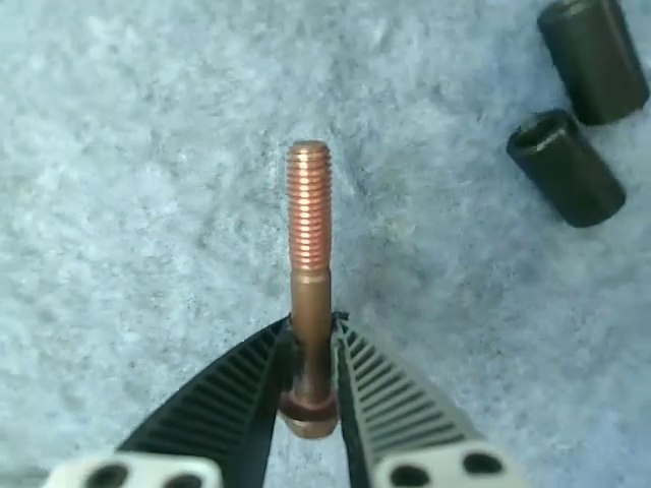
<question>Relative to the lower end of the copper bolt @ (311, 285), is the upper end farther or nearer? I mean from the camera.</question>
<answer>Nearer</answer>
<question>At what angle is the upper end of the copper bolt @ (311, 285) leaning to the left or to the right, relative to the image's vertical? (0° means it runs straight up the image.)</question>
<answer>1° left</answer>
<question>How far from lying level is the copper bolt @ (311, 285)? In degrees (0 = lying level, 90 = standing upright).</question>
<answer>2°</answer>
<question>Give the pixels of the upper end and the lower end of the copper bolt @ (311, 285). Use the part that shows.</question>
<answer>(309, 141) and (314, 437)</answer>
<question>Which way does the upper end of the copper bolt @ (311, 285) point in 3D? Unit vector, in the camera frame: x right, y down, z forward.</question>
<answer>x=0.00, y=-0.92, z=-0.40</answer>
